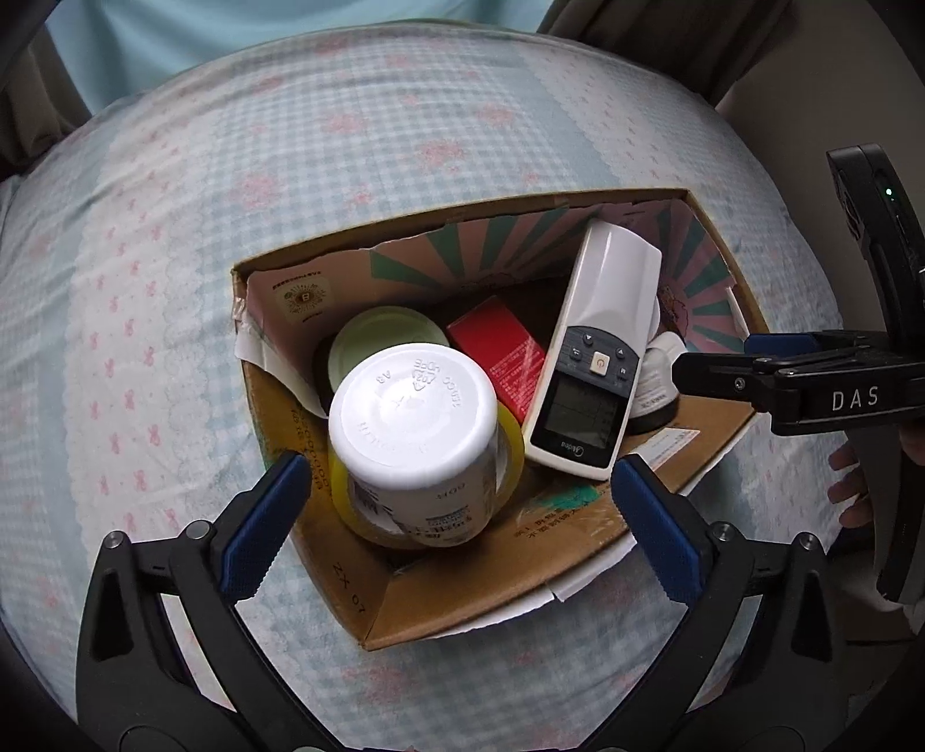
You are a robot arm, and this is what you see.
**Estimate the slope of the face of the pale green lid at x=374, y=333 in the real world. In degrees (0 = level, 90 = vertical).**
2°

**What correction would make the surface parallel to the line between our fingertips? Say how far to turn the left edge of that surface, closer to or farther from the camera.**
turn it farther from the camera by 10°

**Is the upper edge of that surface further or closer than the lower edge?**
further

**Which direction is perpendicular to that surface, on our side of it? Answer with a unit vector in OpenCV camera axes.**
x=0.19, y=-0.26, z=-0.95

